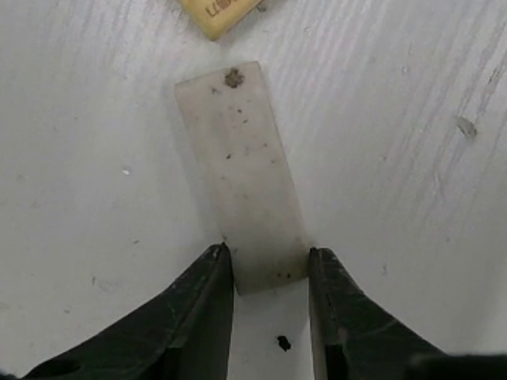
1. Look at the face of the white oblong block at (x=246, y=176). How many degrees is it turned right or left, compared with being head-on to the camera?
2 degrees left
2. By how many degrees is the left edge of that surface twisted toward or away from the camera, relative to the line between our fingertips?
3 degrees toward
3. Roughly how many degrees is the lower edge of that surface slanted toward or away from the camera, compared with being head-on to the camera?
12 degrees away
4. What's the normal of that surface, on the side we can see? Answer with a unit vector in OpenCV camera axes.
[-0.02, 0.22, -0.97]
